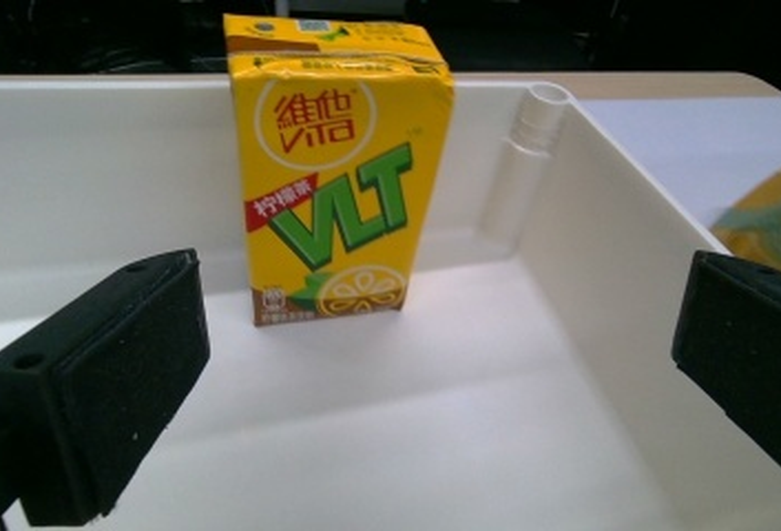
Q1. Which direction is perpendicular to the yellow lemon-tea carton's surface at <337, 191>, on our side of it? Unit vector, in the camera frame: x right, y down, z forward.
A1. (0.23, 0.71, -0.67)

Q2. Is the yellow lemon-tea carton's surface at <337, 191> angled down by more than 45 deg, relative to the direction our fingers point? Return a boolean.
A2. false

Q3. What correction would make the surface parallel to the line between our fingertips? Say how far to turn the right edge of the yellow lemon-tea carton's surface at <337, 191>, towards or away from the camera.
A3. turn it towards the camera by 15 deg

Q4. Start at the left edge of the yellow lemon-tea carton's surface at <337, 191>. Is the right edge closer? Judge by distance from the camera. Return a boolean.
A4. false

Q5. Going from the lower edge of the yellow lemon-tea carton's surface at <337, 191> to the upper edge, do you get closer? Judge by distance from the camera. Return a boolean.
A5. true

